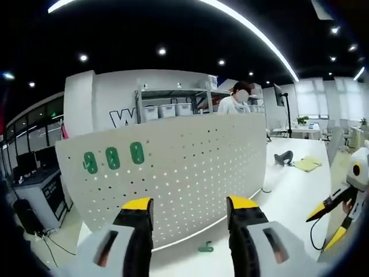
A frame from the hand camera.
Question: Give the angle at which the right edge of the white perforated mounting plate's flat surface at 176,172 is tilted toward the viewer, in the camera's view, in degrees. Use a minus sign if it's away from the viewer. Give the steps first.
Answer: Normal (right, down, forward): [0.45, 0.06, -0.89]
Result: -24

